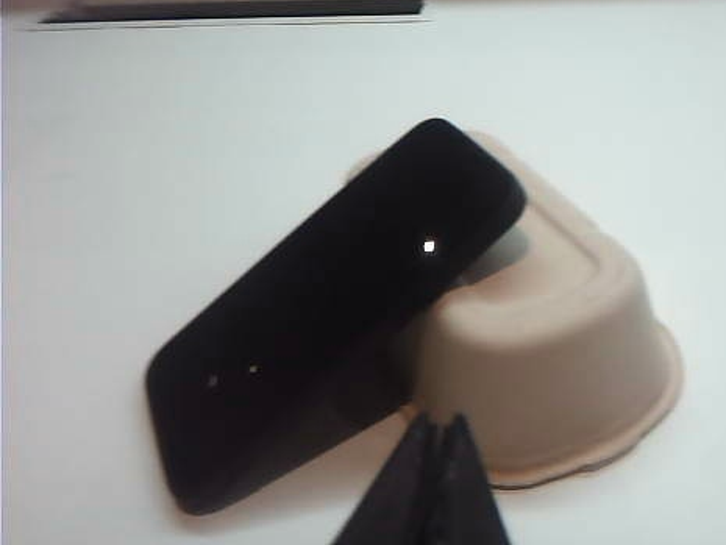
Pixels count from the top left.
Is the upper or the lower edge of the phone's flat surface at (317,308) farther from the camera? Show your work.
Normal (right, down, forward): x=-0.47, y=-0.50, z=-0.72
Result: upper
